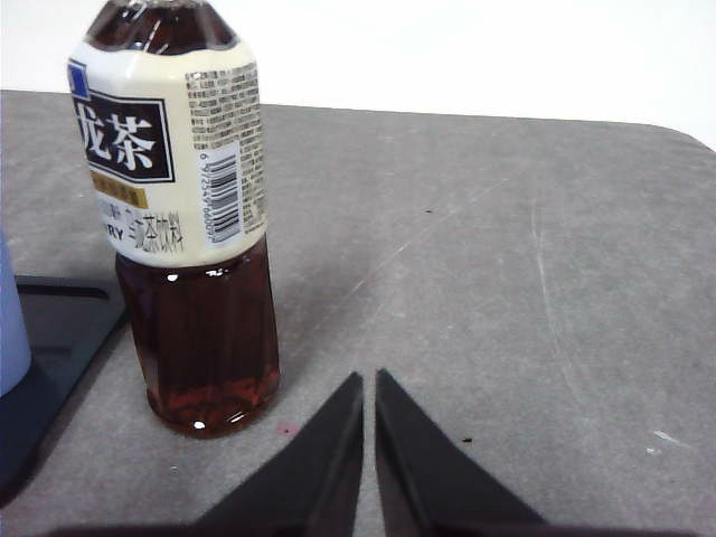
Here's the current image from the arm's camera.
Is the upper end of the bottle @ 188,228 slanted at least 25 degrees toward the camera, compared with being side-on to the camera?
yes
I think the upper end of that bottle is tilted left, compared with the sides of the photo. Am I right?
yes
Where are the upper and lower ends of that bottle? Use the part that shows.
140,0 and 230,431
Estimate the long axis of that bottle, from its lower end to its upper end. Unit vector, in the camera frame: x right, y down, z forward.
x=0.01, y=-0.82, z=-0.58
